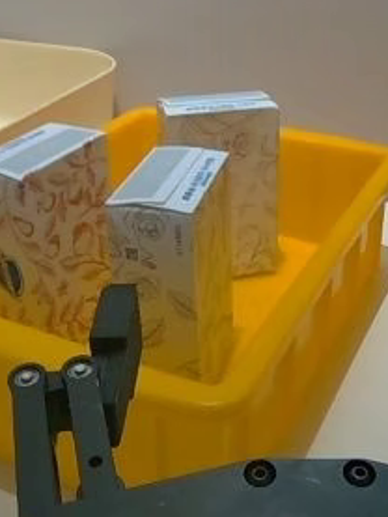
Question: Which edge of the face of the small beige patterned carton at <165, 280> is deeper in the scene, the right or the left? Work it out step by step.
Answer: Normal (right, down, forward): x=-0.29, y=0.49, z=-0.82
Result: The left edge

